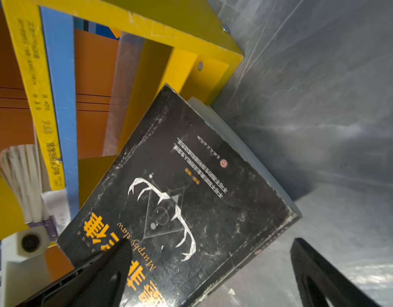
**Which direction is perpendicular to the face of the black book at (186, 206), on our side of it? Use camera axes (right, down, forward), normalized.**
[-0.44, 0.05, -0.90]

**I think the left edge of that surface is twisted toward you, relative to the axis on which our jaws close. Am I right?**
No

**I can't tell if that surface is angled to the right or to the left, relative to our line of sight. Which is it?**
To the left

